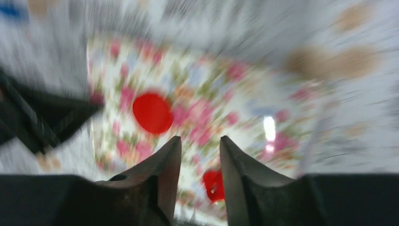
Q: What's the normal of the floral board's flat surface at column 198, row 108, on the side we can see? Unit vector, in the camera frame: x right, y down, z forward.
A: [-0.34, 0.31, -0.89]
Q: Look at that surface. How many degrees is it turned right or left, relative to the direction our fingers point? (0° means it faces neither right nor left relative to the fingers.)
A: 22° left
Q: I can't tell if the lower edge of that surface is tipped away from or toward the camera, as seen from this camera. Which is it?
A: away
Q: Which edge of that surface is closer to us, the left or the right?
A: right
